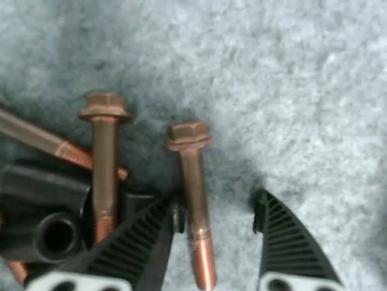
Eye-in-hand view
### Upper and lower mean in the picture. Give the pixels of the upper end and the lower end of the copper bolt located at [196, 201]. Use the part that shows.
[187, 122] and [207, 290]

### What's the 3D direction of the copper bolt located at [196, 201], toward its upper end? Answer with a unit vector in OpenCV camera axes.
[-0.12, -0.98, -0.15]

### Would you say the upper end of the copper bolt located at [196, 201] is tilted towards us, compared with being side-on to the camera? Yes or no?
Yes

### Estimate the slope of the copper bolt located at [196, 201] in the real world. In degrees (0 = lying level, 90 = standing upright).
1°

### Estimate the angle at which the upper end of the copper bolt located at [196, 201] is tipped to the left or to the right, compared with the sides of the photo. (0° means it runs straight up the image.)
Left by 7°

